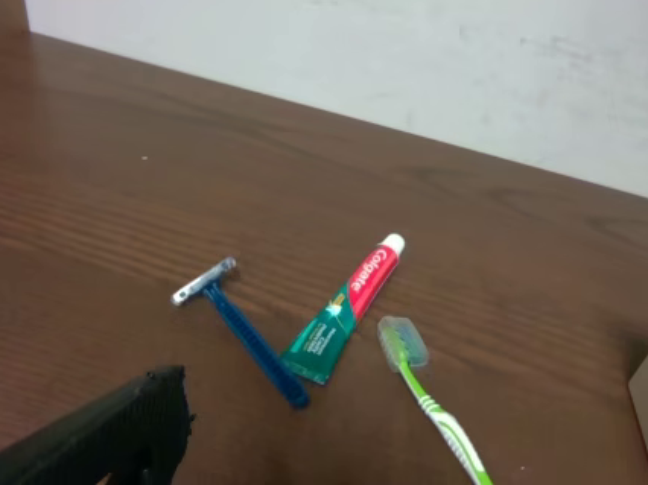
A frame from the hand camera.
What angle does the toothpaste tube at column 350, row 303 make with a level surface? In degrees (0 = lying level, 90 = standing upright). 7°
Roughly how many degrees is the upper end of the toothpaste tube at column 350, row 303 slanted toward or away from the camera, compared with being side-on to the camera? 38° away
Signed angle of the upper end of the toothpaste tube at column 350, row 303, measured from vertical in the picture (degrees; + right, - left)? 37
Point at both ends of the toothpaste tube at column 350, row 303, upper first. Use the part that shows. column 400, row 236 and column 296, row 374
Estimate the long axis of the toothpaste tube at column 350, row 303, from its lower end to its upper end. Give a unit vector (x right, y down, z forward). [0.52, -0.56, 0.64]
